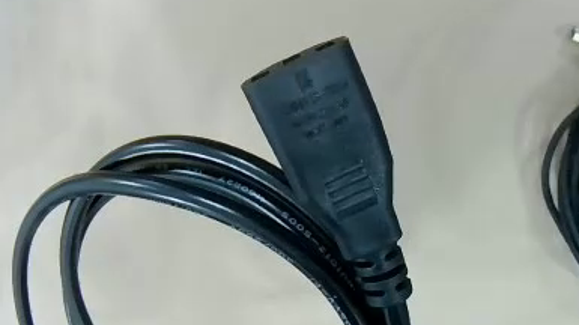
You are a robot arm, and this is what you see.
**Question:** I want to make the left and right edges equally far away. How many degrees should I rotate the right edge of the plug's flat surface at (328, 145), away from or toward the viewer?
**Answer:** Turn it 1 degree away from the viewer

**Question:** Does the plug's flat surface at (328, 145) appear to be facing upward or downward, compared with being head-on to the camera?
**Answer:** Down

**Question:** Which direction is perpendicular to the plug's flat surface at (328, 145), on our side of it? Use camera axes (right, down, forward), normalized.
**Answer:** x=-0.08, y=0.29, z=-0.95

